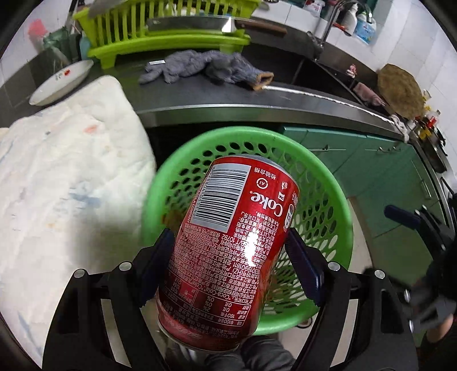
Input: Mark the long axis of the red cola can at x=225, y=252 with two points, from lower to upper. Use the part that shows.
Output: x=189, y=346 and x=257, y=155
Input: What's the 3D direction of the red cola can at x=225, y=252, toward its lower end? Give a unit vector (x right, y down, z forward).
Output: (-0.33, 0.88, -0.35)
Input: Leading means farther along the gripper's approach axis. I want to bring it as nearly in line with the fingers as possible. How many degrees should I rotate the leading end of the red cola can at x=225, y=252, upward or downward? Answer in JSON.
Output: {"turn": "down", "degrees": 53}
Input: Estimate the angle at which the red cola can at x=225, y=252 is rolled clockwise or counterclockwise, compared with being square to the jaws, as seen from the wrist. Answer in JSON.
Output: {"direction": "CW", "degrees": 23}
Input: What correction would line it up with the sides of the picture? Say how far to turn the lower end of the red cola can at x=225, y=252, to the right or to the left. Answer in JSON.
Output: {"turn": "right", "degrees": 20}
